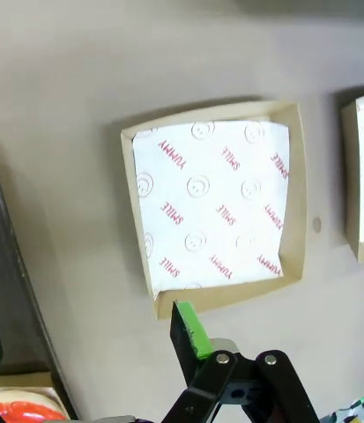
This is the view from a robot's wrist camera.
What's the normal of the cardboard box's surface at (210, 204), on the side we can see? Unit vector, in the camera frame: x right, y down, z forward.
[0.24, 0.29, -0.93]
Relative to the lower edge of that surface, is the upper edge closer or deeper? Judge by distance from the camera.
closer
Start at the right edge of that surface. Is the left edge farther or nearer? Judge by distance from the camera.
nearer
